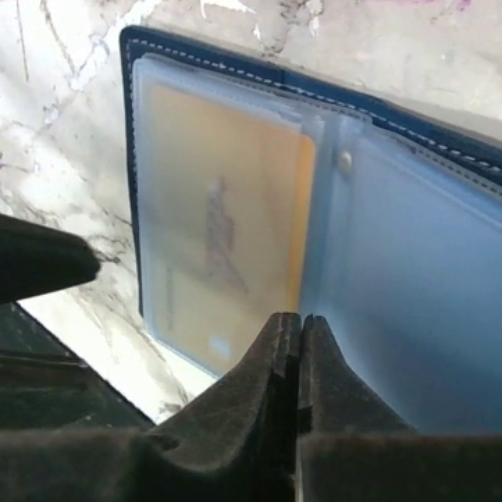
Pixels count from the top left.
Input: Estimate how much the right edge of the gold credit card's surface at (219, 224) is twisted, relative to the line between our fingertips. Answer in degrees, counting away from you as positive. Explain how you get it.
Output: Normal (right, down, forward): [-0.66, 0.36, -0.66]
Line between the fingertips: [0.99, -0.01, -0.13]
Result: -35
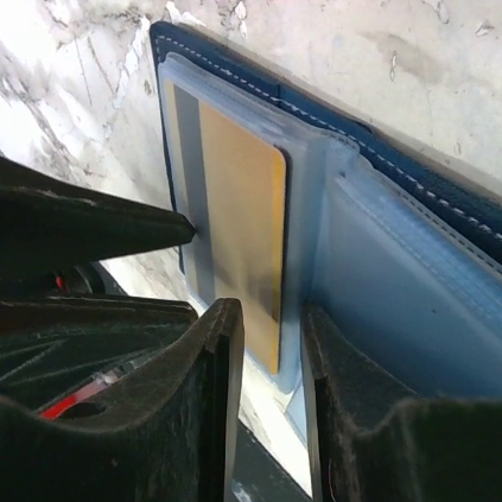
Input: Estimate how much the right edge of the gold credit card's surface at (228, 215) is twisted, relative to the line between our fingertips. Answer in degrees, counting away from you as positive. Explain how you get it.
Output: Normal (right, down, forward): [-0.80, 0.41, -0.43]
Line between the fingertips: [1.00, -0.01, -0.08]
Result: -50
